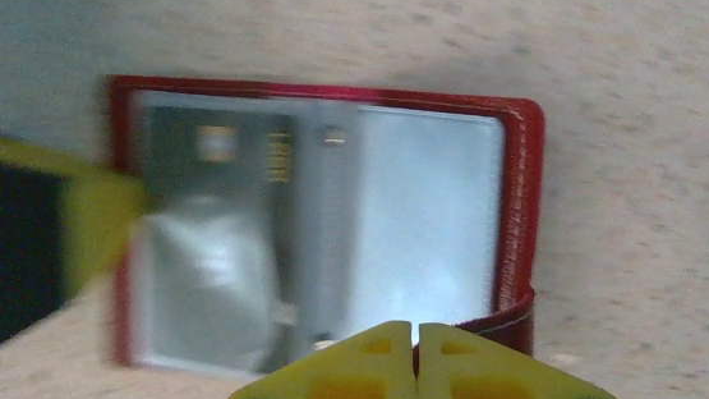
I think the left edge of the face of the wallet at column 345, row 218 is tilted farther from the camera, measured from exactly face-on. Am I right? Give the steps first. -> Normal (right, down, forward): (-0.18, 0.19, -0.96)
Result: Yes
